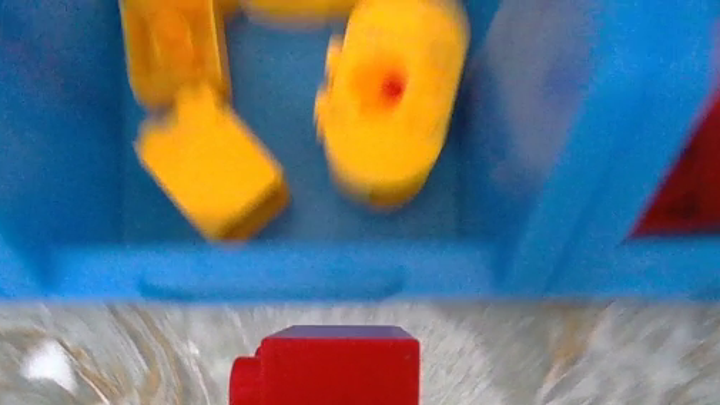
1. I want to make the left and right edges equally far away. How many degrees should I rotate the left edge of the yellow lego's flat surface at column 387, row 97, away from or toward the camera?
turn it away from the camera by 3°
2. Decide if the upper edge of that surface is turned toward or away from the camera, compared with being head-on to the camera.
away from the camera
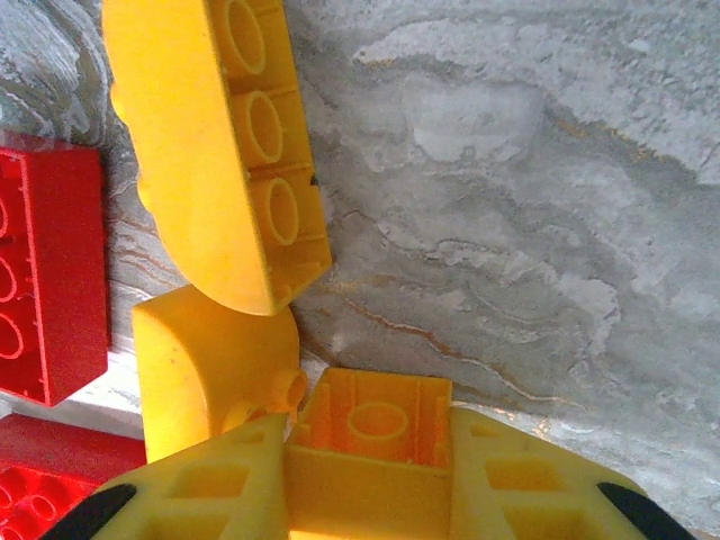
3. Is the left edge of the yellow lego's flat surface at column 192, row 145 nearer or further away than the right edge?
further away
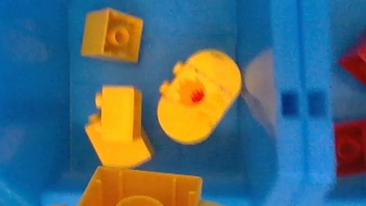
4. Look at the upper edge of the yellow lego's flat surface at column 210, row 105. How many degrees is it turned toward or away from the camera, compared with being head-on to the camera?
away from the camera by 2°
